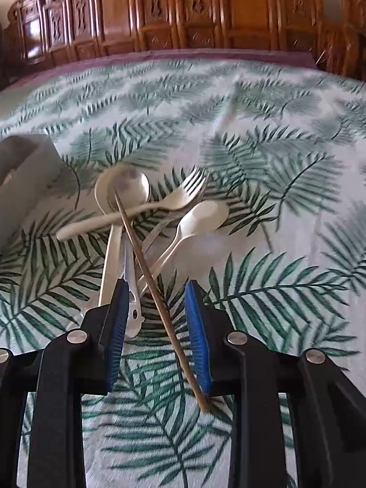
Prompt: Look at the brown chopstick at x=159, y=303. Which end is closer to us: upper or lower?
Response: lower

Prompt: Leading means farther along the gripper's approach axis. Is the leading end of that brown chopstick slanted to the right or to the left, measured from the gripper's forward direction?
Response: left

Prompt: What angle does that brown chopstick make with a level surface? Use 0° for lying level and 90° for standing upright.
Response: 7 deg

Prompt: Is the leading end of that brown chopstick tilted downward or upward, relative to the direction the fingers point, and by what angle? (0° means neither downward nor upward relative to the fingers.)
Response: up by 39 deg

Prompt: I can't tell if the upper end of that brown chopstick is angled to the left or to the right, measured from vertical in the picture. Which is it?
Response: left

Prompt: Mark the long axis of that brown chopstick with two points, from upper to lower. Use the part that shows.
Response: x=115, y=190 and x=206, y=413

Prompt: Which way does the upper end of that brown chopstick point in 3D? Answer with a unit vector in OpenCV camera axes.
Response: (-0.40, -0.80, 0.45)

